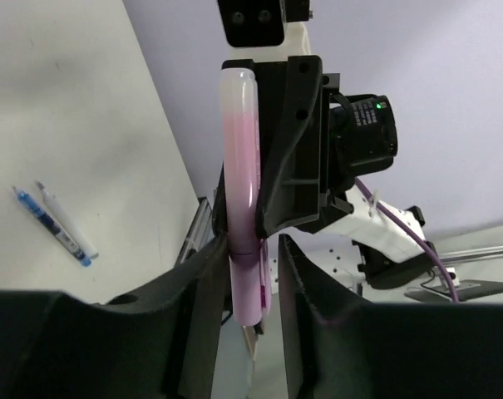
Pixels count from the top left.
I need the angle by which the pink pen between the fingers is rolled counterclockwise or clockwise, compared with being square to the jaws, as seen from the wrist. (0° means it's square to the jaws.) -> counterclockwise by 3 degrees
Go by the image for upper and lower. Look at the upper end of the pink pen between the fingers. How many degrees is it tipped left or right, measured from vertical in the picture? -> left by 3 degrees
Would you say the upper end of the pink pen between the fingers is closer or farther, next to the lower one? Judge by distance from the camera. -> closer
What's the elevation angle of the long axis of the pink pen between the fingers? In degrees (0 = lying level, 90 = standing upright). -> 10 degrees
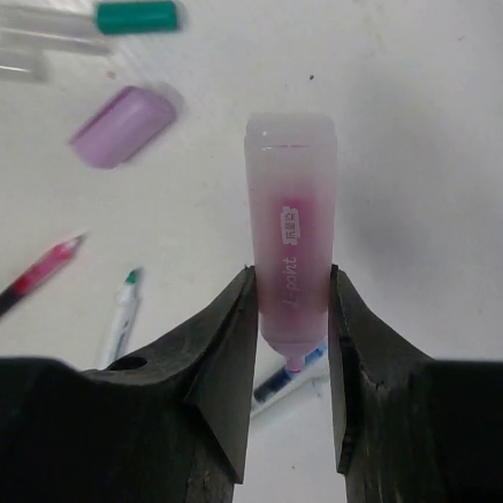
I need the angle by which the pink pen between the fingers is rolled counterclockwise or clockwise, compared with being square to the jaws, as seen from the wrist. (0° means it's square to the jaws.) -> 0 degrees
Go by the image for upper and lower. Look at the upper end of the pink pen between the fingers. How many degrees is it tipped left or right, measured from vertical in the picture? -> left by 2 degrees
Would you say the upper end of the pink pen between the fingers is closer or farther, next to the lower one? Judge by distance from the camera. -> closer
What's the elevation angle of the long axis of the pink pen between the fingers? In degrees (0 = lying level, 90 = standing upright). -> 8 degrees
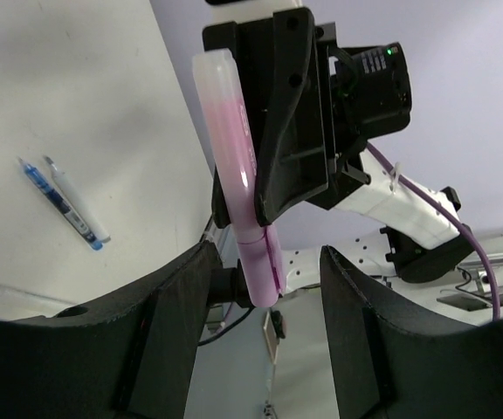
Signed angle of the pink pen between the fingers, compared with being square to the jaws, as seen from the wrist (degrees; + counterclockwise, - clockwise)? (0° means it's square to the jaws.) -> 11
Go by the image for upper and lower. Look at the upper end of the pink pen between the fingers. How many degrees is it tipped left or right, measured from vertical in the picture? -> left by 13 degrees
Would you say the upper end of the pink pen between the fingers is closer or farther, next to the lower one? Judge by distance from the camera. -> closer
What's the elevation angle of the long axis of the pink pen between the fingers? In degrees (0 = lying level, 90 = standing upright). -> 3 degrees
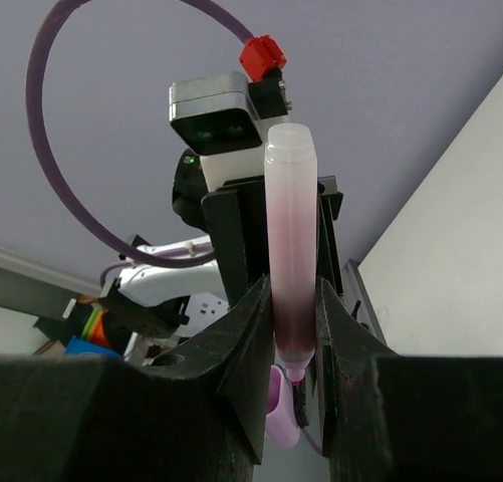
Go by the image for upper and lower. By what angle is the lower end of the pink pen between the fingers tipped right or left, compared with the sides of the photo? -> right by 1 degree
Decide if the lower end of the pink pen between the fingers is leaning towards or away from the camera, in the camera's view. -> away
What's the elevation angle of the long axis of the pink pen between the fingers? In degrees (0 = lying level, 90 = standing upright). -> 30 degrees
